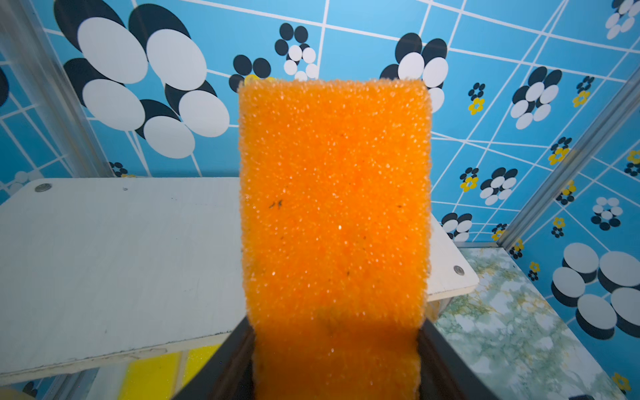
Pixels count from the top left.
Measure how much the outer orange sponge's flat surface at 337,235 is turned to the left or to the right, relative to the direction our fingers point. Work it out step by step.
Normal (right, down, forward): [-0.01, 0.07, -1.00]
Fingers: [0.04, -0.50, 0.86]
Result: To the right by 2°
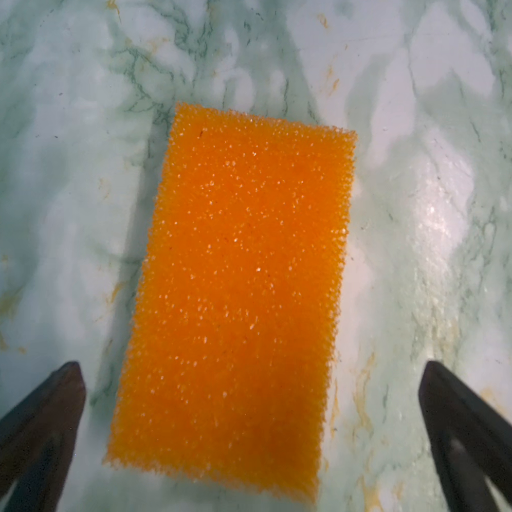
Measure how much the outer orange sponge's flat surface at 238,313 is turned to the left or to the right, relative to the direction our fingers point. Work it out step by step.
Normal (right, down, forward): [0.04, 0.03, -1.00]
Fingers: [-0.03, -0.62, 0.79]
Result: To the right by 1°
